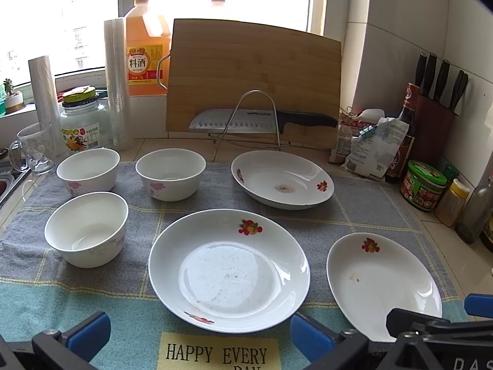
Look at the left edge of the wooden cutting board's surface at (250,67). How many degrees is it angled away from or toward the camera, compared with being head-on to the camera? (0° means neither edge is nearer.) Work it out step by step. Normal (right, down, forward): (0.12, 0.16, -0.98)
Result: Toward by 8 degrees.
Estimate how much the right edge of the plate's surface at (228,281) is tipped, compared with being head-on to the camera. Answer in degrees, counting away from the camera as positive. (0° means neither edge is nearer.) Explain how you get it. Normal (right, down, forward): (0.12, -0.84, -0.52)
Result: 7
